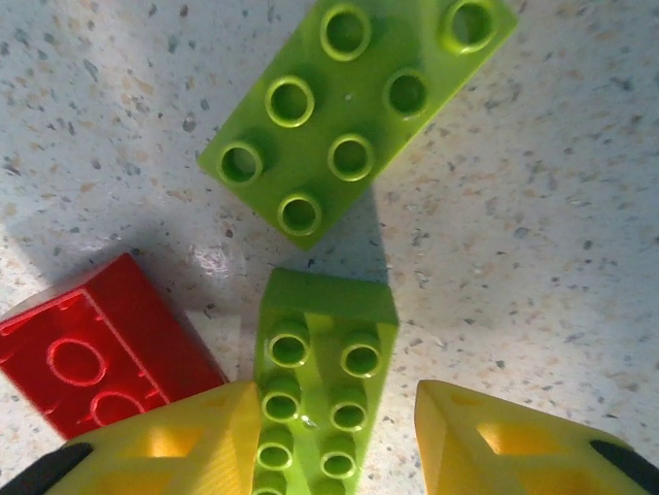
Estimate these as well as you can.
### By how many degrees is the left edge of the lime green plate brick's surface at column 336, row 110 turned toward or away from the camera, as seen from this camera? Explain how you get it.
Normal (right, down, forward): x=-0.04, y=0.34, z=-0.94
Result: 1° away

